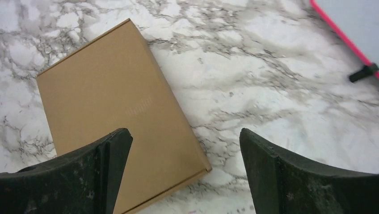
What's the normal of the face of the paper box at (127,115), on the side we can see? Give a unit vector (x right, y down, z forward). (-0.19, -0.23, -0.95)
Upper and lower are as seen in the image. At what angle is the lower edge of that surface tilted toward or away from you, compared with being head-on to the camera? 13° toward
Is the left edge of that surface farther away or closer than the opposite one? Farther away
